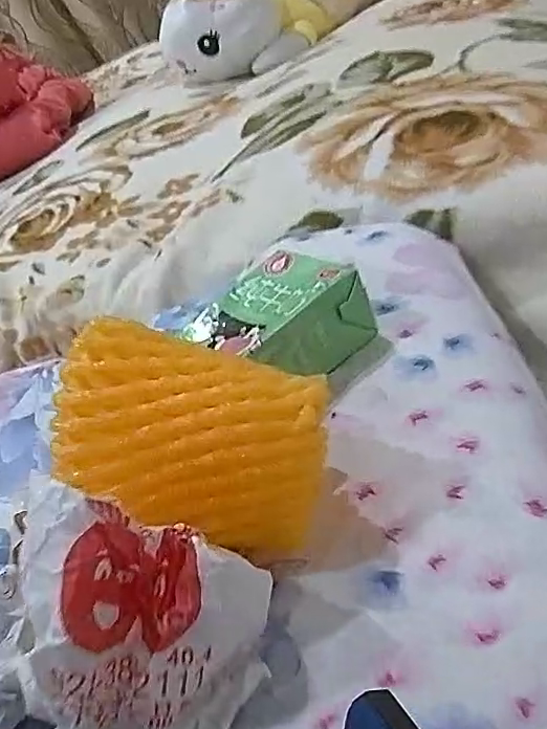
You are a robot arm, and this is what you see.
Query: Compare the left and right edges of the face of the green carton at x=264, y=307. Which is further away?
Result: The left edge
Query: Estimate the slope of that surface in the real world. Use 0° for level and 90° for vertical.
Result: 2 deg
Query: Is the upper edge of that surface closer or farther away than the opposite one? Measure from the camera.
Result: Farther away
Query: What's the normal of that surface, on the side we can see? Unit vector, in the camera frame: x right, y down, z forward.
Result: [-0.38, -0.73, -0.56]
